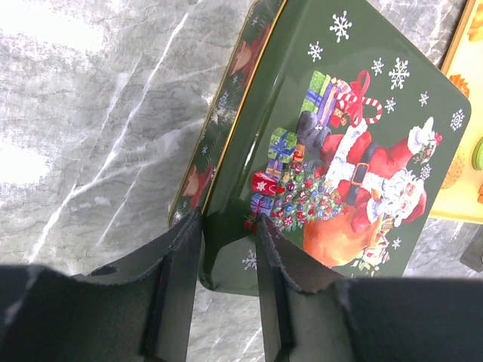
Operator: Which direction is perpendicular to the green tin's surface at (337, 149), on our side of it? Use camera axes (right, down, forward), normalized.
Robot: x=0.44, y=0.24, z=-0.86
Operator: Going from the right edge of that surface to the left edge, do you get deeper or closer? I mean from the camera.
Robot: closer
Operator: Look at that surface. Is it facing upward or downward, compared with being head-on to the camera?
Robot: downward
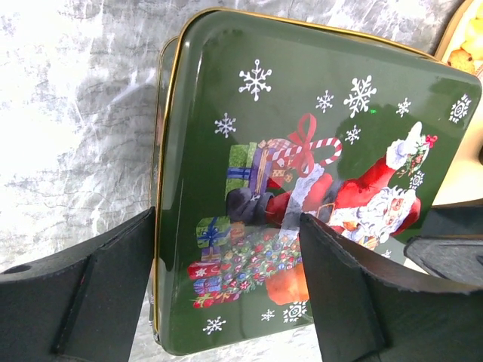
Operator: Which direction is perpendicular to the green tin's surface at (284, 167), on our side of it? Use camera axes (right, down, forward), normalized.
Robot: x=0.38, y=0.41, z=-0.83
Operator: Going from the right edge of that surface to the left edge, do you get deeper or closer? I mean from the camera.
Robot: closer
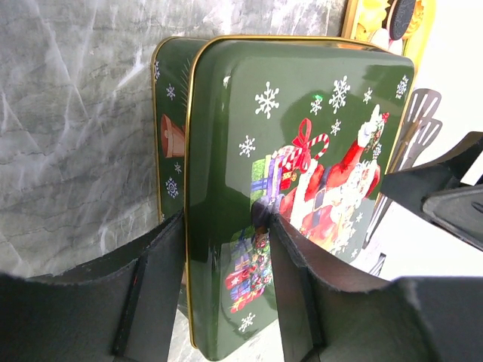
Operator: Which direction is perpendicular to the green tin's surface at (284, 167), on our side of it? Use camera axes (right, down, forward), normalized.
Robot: x=0.64, y=0.35, z=-0.68
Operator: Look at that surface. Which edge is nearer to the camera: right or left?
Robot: the left edge
